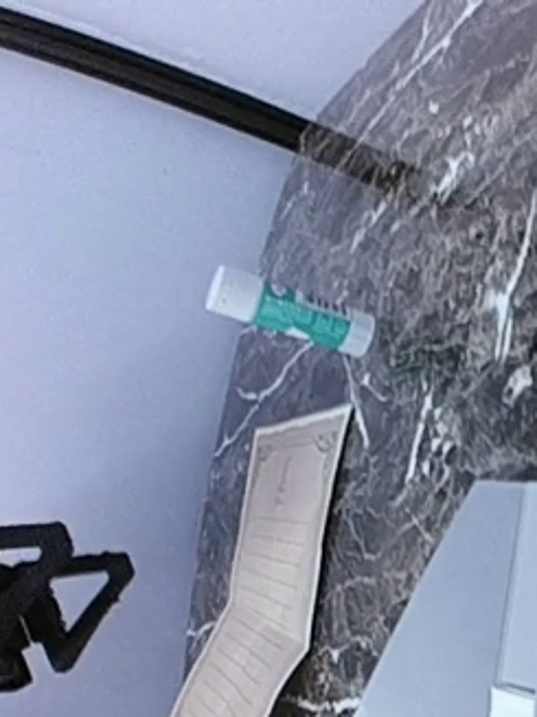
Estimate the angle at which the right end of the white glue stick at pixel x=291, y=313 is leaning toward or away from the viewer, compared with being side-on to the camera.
away from the viewer by 14 degrees

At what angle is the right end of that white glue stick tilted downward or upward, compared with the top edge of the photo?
downward by 19 degrees

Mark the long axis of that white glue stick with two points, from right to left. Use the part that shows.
x=371, y=341 and x=210, y=285

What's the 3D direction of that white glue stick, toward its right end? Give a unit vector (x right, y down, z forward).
x=0.93, y=0.30, z=0.23

